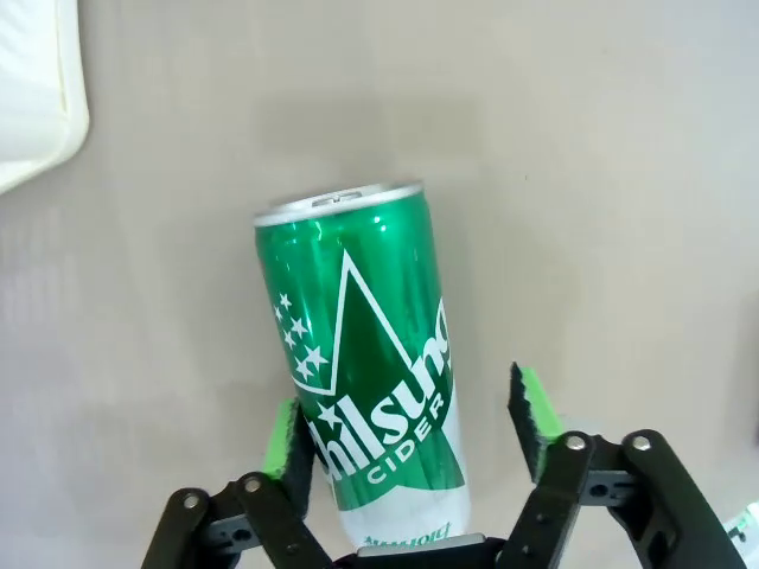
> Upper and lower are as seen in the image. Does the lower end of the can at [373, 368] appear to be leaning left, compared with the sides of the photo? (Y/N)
N
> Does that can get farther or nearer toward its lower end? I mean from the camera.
farther
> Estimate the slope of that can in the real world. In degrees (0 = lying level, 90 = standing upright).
3°
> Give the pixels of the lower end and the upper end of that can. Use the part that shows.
[410, 546] and [338, 190]
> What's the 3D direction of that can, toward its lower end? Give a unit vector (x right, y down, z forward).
x=0.18, y=0.96, z=0.21
